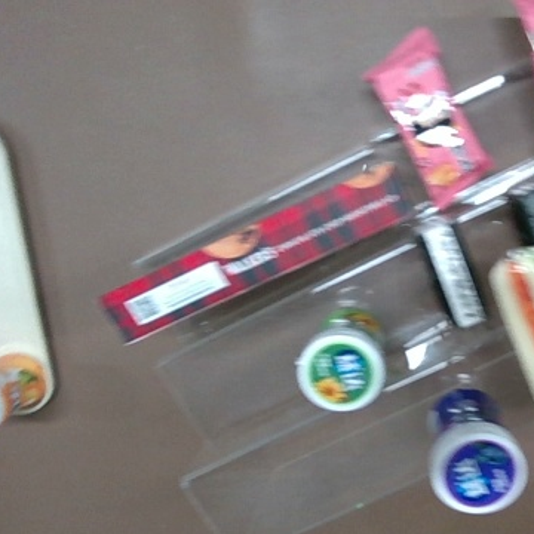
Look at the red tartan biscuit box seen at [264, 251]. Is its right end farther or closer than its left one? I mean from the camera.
Closer

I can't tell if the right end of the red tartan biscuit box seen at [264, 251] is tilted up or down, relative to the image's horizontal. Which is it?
Up

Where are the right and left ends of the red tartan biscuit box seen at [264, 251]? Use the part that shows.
[403, 188] and [113, 321]

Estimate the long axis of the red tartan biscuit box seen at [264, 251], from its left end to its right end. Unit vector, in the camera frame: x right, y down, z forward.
(0.87, -0.42, -0.26)

